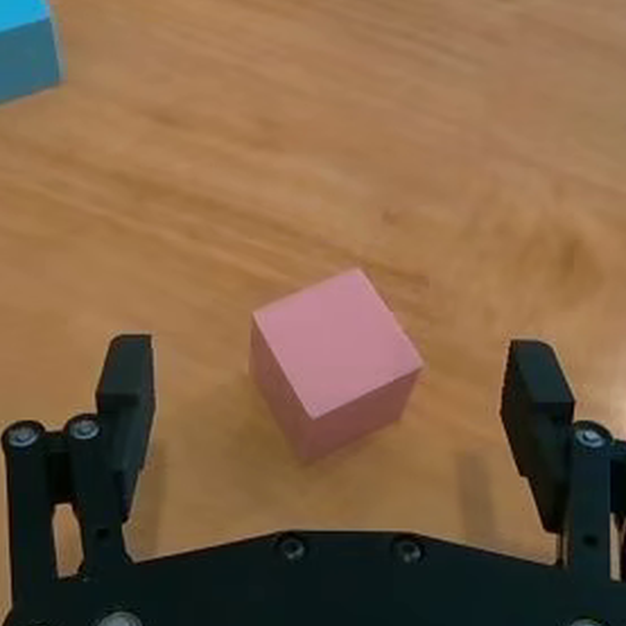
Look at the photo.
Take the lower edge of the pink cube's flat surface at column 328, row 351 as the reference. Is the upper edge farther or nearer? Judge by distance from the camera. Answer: farther
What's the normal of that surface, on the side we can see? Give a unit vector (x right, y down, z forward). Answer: [0.10, -0.53, -0.84]
